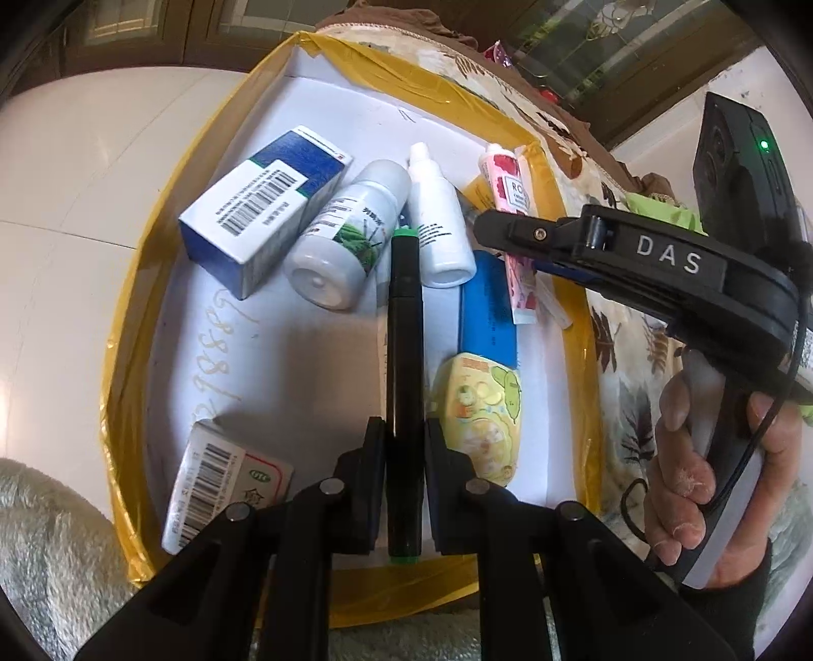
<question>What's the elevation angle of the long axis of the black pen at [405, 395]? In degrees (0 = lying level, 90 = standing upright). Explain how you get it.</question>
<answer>Ends: upper [405, 227]; lower [405, 561]
Axis, lower to upper (right, down, forward): x=0.00, y=-0.96, z=0.29
Up: x=0.46, y=-0.28, z=-0.84
Result: 1 degree</answer>
